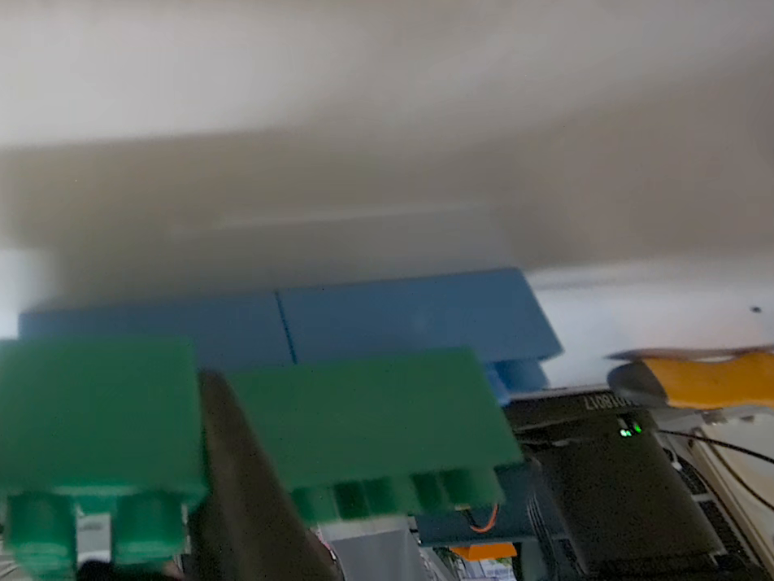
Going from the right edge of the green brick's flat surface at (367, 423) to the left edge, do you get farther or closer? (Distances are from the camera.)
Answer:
closer
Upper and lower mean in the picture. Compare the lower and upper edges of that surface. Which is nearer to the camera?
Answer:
lower
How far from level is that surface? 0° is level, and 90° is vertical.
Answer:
84 degrees
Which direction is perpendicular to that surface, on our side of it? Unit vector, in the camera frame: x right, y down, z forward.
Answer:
[0.40, -0.46, -0.79]
